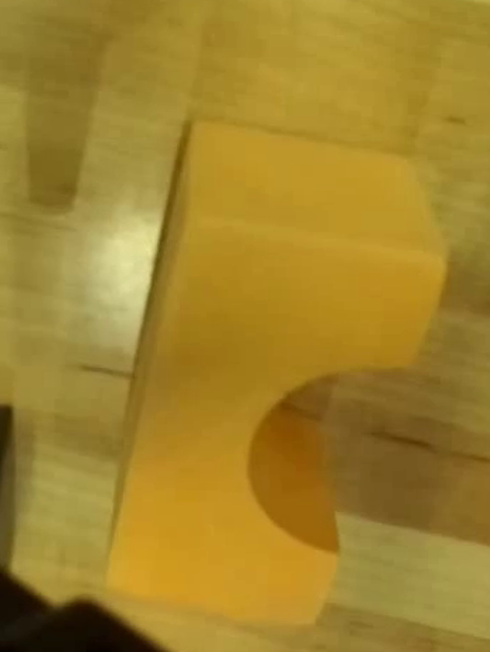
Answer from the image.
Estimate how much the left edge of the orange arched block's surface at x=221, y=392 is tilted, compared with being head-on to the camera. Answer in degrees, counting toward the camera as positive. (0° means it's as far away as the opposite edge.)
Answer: 0
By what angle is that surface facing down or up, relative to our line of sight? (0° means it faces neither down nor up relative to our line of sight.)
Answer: 35 degrees down.
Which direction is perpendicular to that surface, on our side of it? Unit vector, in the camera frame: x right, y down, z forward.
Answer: (0.02, 0.52, -0.86)
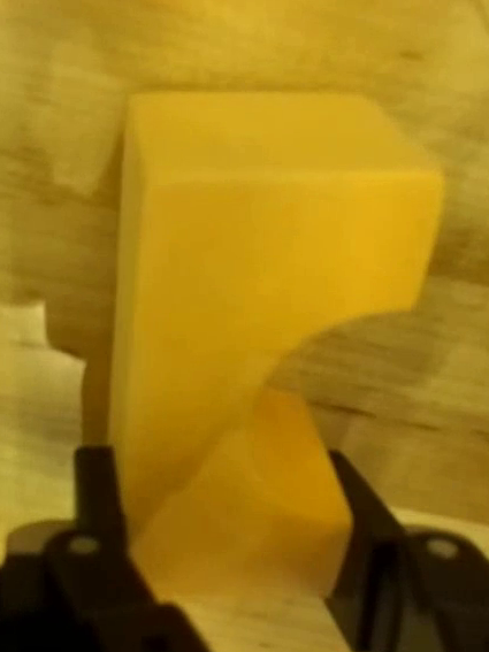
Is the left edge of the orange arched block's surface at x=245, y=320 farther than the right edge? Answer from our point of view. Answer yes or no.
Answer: No.
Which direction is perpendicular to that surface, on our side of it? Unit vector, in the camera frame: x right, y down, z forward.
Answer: (0.17, 0.49, -0.85)
